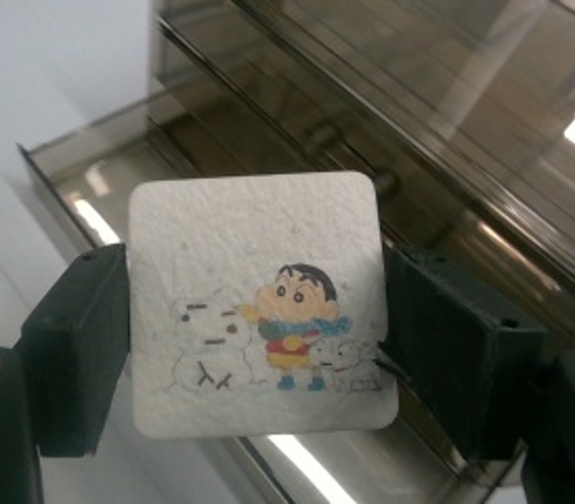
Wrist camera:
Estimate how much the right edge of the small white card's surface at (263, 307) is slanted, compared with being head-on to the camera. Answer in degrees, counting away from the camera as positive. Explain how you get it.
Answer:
Normal (right, down, forward): [0.14, -0.13, -0.98]
Result: 5
